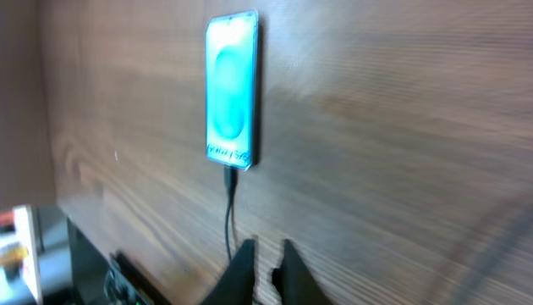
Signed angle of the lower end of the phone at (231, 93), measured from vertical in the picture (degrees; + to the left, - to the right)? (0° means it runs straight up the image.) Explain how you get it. Ends: lower (230, 169); upper (231, 9)
Result: 0
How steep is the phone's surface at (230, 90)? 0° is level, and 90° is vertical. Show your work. Normal (right, down, forward): (-0.64, 0.13, -0.76)
Up: (-0.62, 0.14, -0.77)
Result: 1°.
